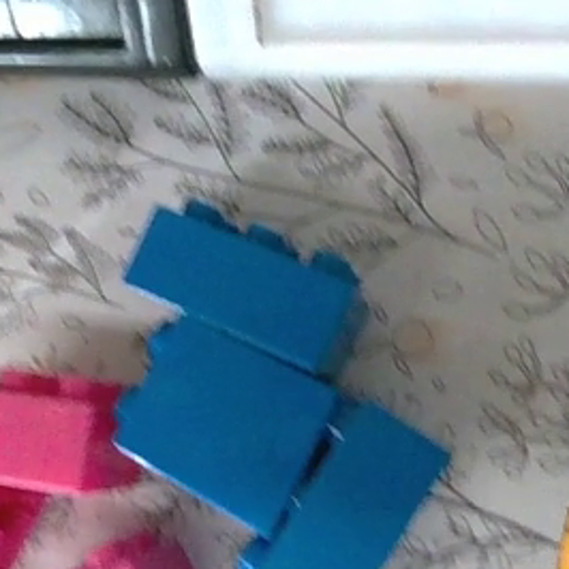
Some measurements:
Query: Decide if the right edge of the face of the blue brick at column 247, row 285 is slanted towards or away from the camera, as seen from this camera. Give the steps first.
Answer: Normal (right, down, forward): [-0.22, -0.17, -0.96]
Result: towards the camera
